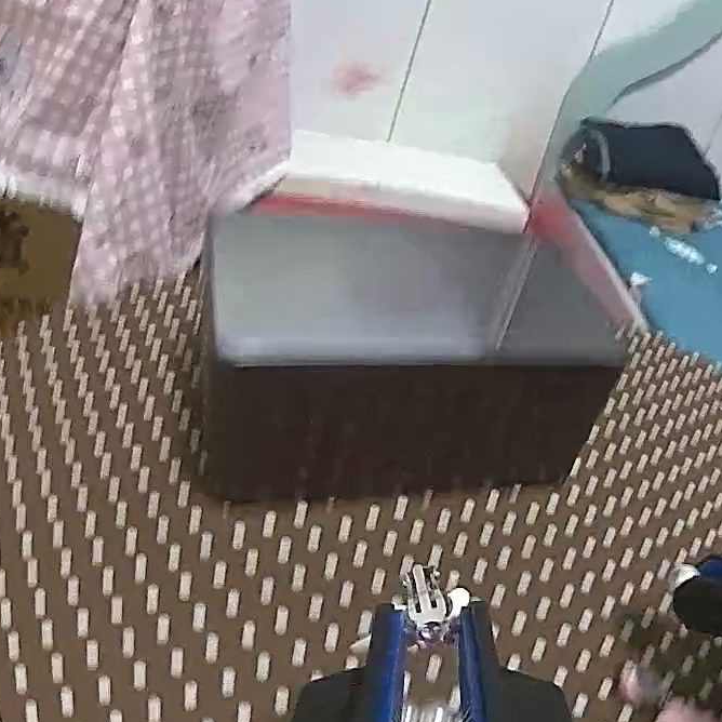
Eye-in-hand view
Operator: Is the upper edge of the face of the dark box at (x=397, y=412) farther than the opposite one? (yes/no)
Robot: No
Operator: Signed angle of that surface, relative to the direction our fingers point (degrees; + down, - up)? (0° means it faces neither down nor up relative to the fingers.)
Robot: 33
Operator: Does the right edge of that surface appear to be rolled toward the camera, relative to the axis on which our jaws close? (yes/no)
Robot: No
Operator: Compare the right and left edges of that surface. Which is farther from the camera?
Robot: The right edge
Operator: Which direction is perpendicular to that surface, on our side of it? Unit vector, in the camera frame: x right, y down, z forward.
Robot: x=0.21, y=0.62, z=-0.76
